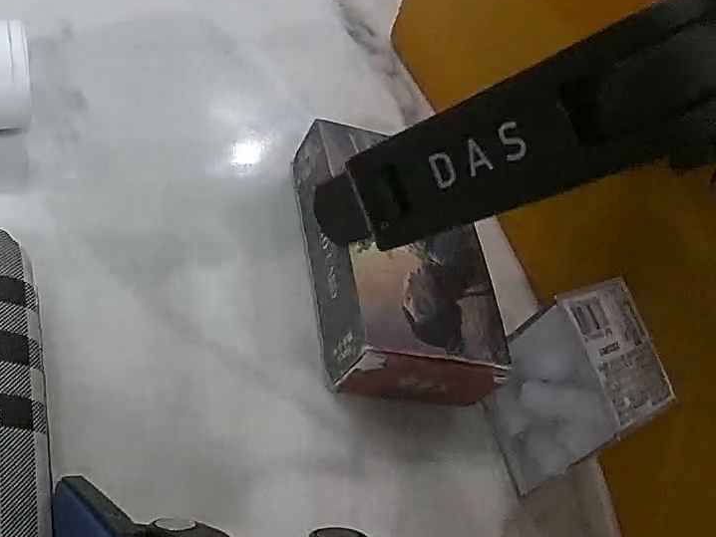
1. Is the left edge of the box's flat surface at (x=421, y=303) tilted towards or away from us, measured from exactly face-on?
towards us
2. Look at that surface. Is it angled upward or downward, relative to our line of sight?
upward
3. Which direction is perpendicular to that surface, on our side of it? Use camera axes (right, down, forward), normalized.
(0.47, -0.55, -0.69)
